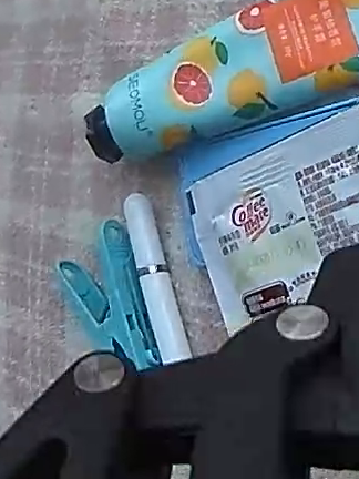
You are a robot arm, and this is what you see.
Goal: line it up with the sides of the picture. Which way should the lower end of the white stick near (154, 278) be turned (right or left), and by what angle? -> turn it 15 deg left
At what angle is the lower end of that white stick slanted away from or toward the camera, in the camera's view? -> 10 deg toward the camera
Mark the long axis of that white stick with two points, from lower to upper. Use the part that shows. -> (178, 361) and (134, 193)
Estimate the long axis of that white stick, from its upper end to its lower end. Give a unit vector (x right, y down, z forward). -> x=0.22, y=0.95, z=-0.22
